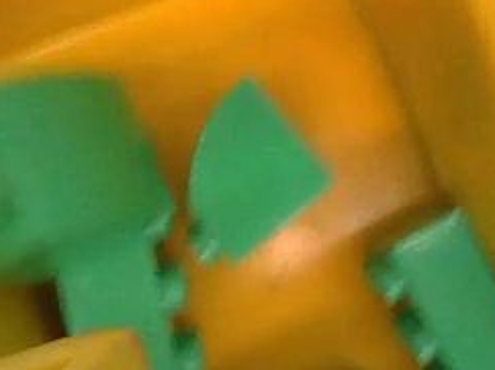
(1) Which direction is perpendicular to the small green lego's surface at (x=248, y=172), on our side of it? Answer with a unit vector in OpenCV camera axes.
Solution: (0.00, 0.00, -1.00)
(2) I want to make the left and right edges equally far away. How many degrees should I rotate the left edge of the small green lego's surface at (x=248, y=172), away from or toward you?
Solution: 0°
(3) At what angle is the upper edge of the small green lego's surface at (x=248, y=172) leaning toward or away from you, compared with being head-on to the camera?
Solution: 1° away from me
